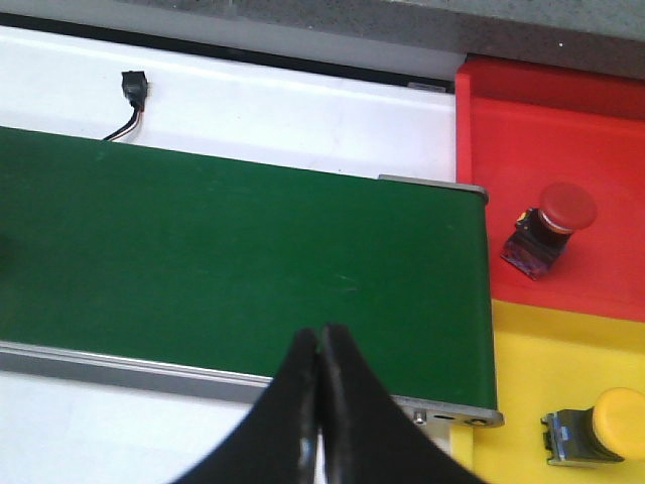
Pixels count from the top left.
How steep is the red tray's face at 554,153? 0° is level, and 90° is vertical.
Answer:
2°.
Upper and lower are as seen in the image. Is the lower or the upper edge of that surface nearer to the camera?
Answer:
Lower.
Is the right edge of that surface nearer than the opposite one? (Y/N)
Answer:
N
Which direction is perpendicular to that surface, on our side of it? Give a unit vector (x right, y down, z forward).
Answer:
x=0.07, y=-0.52, z=-0.85
